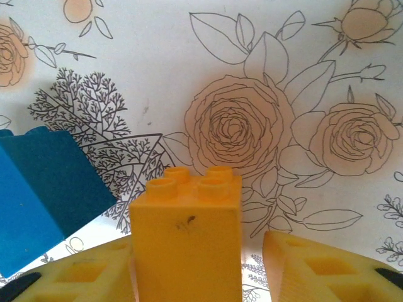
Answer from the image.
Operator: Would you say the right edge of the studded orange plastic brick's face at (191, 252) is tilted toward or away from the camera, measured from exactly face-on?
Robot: toward
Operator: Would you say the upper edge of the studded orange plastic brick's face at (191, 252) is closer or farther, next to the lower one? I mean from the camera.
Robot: closer
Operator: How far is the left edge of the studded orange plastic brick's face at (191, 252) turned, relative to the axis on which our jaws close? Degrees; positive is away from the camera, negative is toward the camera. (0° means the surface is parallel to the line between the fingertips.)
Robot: 10
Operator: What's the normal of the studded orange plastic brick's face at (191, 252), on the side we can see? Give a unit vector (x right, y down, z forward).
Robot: (-0.18, 0.17, -0.97)
